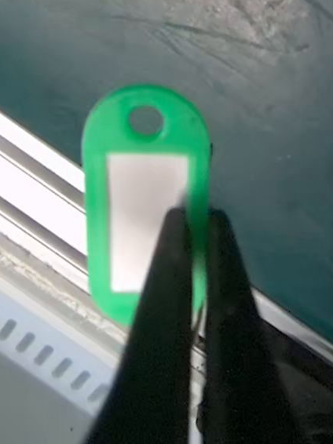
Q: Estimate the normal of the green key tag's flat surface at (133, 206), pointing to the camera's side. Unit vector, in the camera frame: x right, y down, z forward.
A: [-0.05, 0.57, -0.82]
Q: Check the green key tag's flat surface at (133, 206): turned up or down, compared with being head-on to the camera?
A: down
